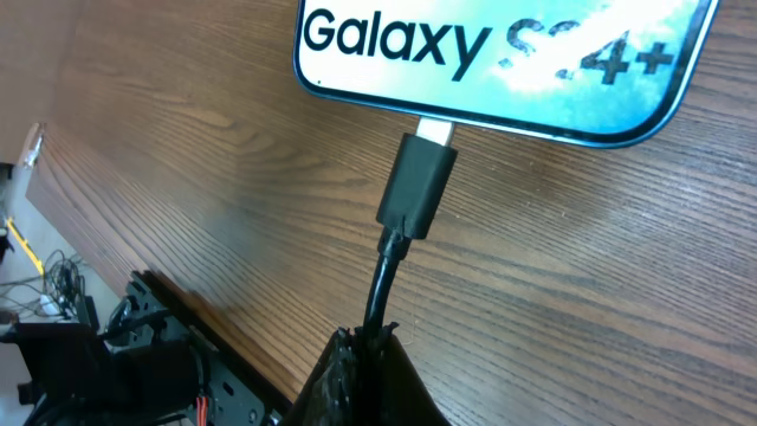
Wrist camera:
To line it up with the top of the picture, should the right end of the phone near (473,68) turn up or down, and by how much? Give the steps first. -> Ends: right (691,81); left (293,58)
Result: turn it 3° up
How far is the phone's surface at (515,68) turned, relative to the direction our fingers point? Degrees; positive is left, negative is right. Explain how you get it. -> Normal (right, down, forward): x=-0.47, y=0.10, z=-0.88
Fingers: x=0.00, y=-0.42, z=0.91
Result: 29
